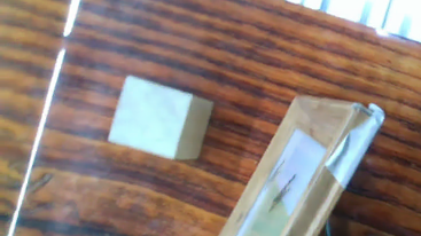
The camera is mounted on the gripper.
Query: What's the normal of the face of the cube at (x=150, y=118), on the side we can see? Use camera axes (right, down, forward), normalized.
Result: x=-0.26, y=-0.06, z=-0.96
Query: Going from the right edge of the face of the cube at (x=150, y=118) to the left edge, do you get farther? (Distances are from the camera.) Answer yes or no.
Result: yes
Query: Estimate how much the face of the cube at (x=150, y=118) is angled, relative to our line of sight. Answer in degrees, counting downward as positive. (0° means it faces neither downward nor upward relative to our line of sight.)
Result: -4
